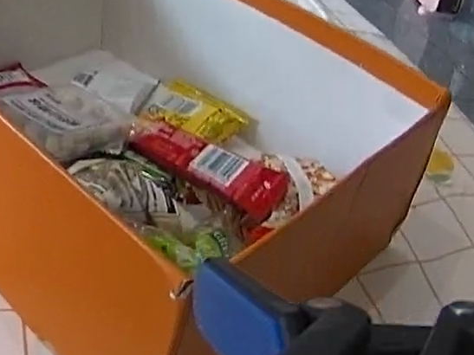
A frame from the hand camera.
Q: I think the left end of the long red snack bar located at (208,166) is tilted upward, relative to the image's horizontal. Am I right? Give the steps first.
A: Ends: left (136,128); right (280,205)
Result: Yes
